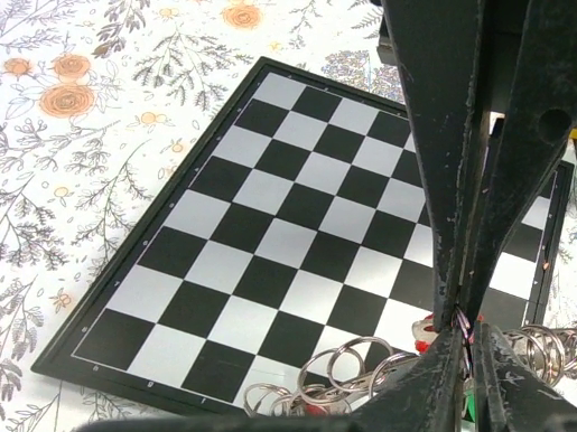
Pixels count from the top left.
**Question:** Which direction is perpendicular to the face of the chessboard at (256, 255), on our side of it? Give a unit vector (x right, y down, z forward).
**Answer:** (-0.13, -0.54, -0.83)

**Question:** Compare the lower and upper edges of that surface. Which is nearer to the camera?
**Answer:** Lower

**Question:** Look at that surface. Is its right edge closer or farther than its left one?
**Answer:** Closer

